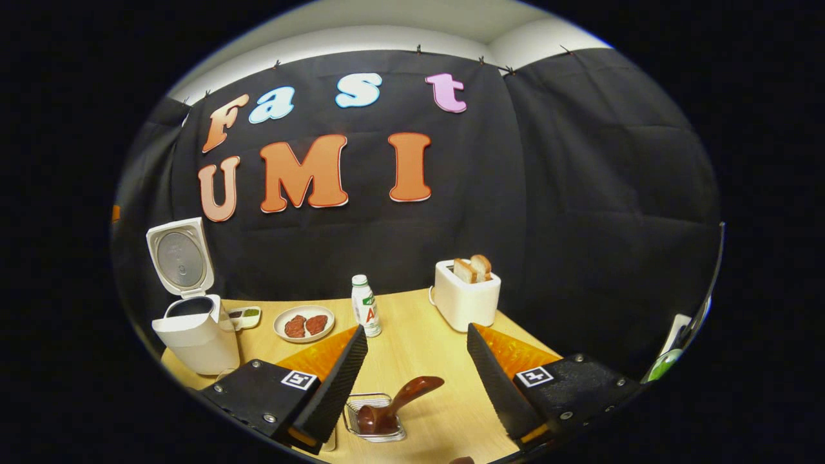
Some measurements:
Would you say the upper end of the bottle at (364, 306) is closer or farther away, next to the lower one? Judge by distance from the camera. Closer.
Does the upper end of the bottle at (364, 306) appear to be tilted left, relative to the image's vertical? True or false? True.
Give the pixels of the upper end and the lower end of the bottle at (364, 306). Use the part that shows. (356, 274) and (374, 336)
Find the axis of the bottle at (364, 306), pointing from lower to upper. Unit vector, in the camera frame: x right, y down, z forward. [-0.13, -0.98, -0.11]
